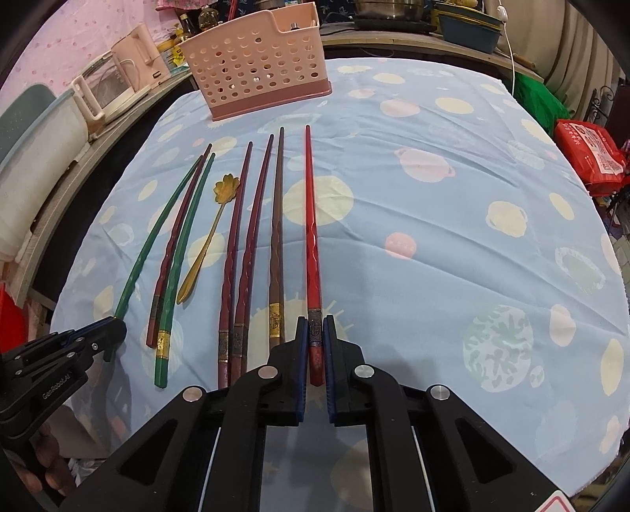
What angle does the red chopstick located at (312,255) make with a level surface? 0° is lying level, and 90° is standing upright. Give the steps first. Ends: upper (307,125); lower (318,386)
Axis, lower to upper (right, down, forward): x=-0.04, y=-0.83, z=0.55
Up: x=-0.18, y=-0.51, z=-0.84
Result: 2°.
